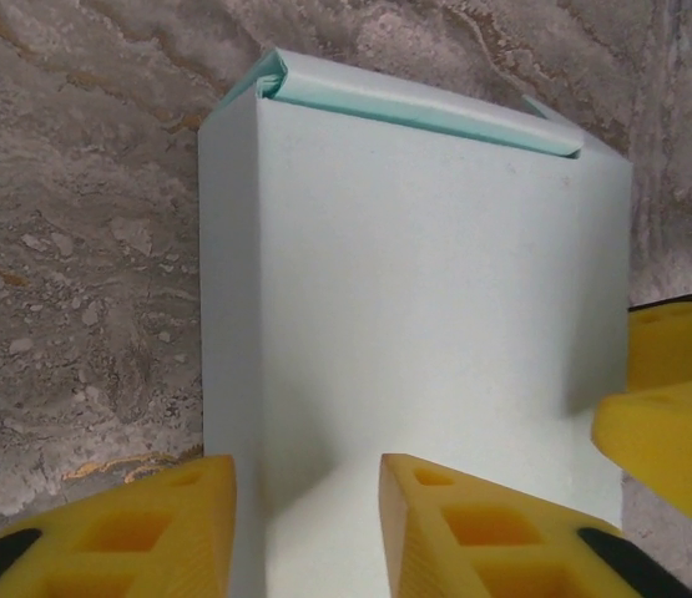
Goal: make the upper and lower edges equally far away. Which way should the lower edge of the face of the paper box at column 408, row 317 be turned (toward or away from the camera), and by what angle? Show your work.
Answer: Normal (right, down, forward): x=0.57, y=0.04, z=-0.82
Result: Turn it 5° toward the camera.
